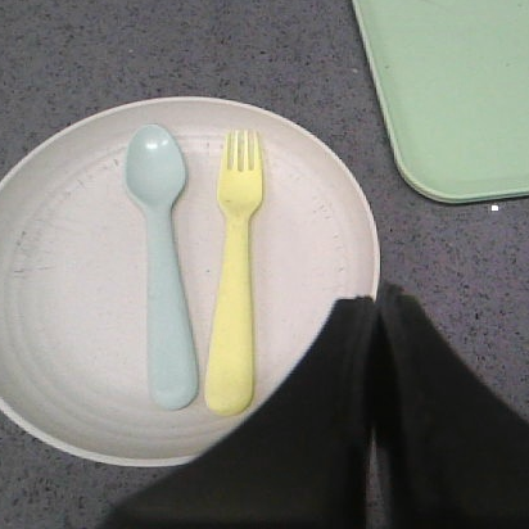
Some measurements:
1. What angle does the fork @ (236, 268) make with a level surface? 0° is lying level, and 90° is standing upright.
2 degrees.
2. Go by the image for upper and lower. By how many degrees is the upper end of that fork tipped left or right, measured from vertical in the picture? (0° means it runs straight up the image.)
3 degrees right.
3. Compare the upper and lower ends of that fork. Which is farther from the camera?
Upper.
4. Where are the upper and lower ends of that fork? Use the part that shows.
(243, 130) and (228, 415)
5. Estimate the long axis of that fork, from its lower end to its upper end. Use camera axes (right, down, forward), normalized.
(0.01, -0.88, 0.47)
